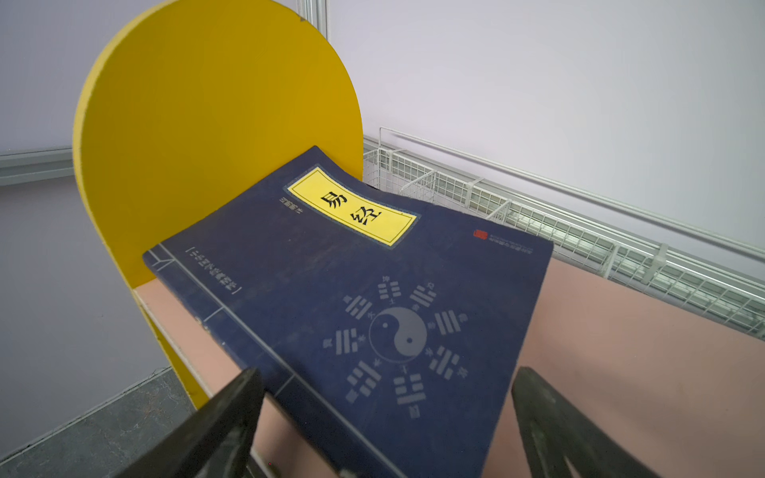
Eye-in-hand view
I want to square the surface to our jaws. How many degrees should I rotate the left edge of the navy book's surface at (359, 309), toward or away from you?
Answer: turn it away from me by 1°
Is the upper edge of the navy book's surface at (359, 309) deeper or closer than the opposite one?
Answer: deeper
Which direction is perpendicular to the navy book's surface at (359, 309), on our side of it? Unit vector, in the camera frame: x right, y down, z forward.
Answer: x=0.01, y=-0.69, z=-0.73
